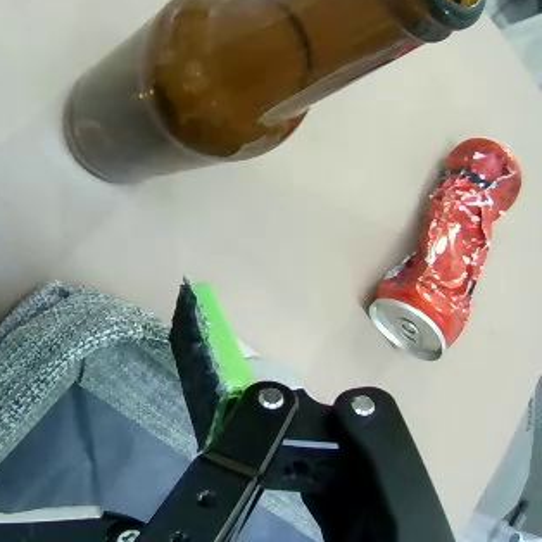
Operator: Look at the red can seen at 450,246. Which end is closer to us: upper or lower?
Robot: The lower end.
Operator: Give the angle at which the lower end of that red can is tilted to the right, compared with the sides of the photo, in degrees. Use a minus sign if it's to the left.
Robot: -21
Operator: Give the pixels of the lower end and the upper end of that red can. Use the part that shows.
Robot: 404,350 and 487,138
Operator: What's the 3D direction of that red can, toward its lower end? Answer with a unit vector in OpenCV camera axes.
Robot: [-0.48, 0.79, -0.38]
